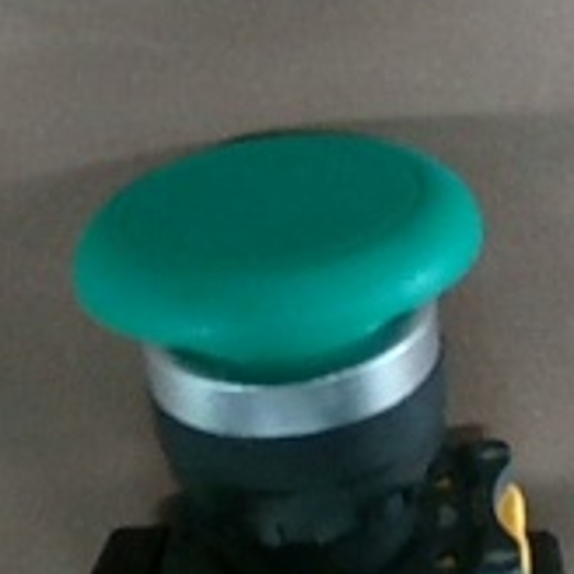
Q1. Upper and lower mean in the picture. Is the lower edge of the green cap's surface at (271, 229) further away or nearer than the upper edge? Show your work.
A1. Normal (right, down, forward): x=-0.10, y=-0.80, z=-0.58
Result: Nearer.

